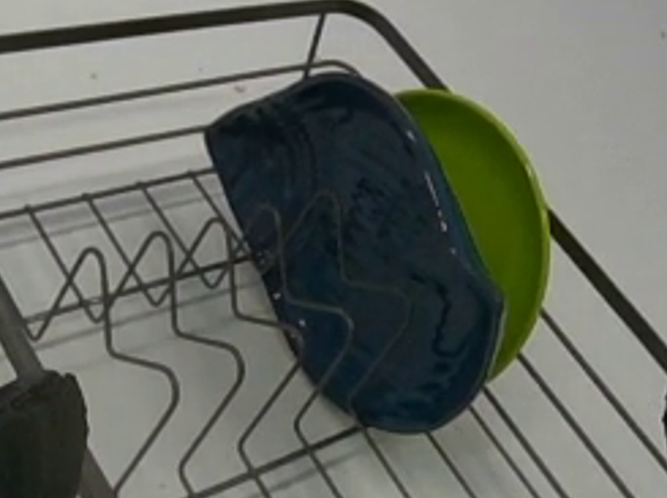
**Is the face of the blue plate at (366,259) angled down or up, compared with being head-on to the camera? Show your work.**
Normal (right, down, forward): x=-0.78, y=0.22, z=-0.58
Result: down

